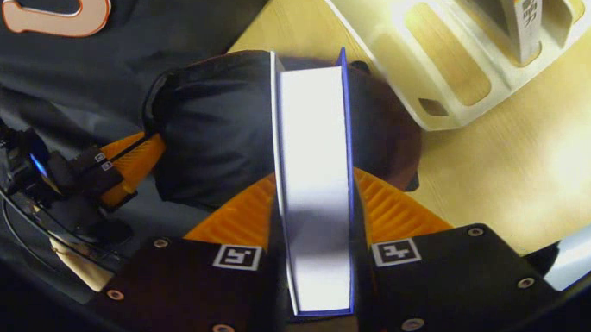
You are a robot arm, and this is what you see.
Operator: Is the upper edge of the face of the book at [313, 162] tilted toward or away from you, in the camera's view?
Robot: toward me
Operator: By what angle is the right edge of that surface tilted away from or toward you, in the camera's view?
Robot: toward me by 3 deg
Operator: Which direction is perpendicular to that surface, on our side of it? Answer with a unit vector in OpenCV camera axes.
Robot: [-0.11, 0.19, -0.97]
